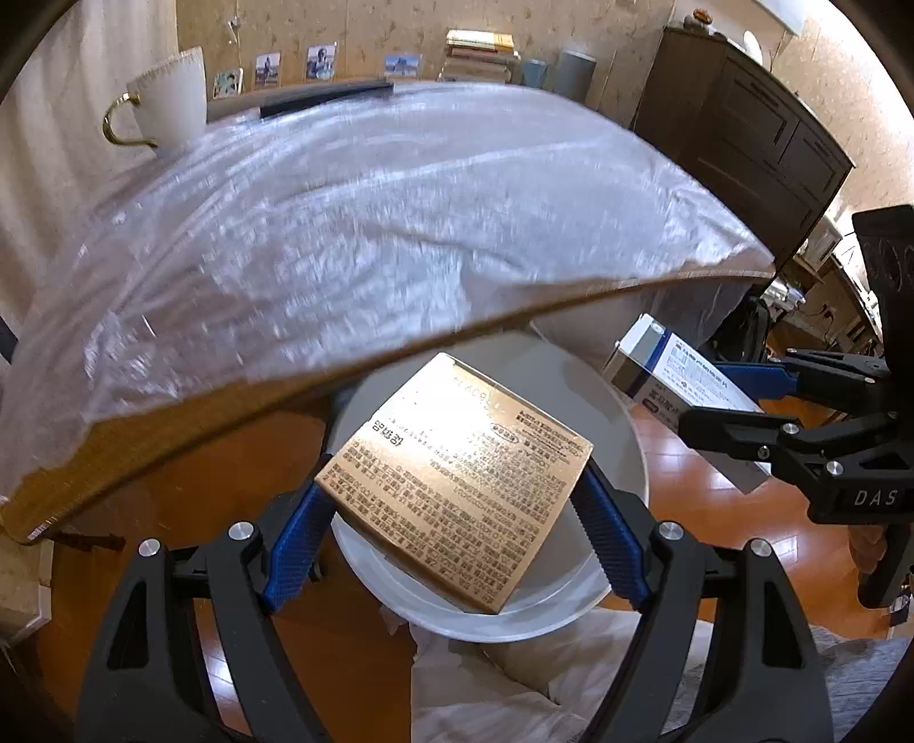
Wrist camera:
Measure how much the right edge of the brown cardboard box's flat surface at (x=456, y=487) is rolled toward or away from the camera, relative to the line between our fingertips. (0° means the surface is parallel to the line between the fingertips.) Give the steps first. Normal (right, down, forward): [0.10, -0.58, -0.81]
Line between the fingertips: [1.00, 0.01, 0.02]
Result: away by 5 degrees
